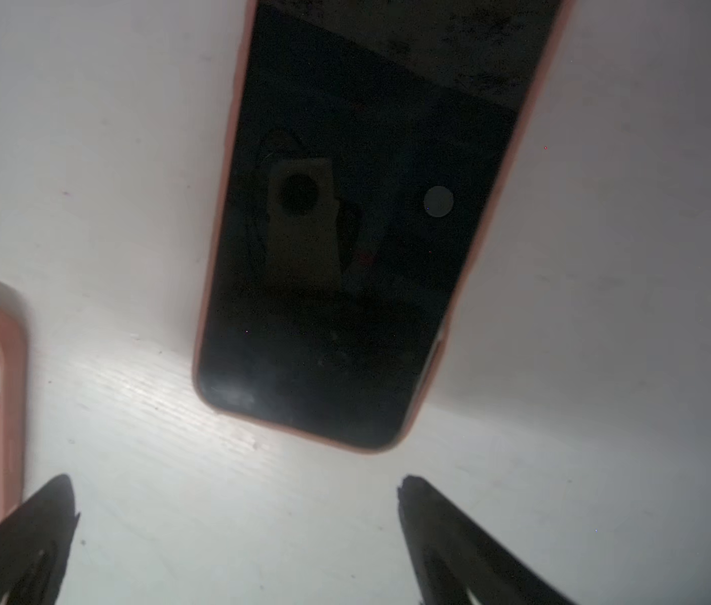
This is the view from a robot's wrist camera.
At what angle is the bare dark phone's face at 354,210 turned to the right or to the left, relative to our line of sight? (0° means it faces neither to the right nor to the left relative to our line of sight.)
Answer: To the right by 11 degrees.
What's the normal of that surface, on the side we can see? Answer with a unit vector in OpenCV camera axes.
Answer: x=0.18, y=0.28, z=-0.94
